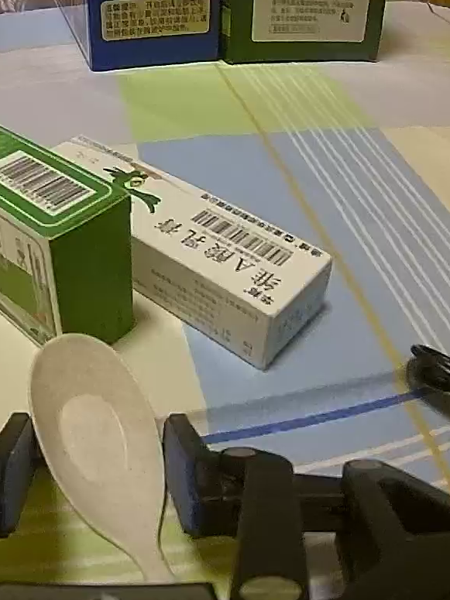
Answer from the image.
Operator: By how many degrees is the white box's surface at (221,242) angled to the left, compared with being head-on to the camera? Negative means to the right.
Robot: -8
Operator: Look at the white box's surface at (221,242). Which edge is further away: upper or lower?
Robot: Upper.
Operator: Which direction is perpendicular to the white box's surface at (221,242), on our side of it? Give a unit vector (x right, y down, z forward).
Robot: (0.10, -0.71, -0.70)
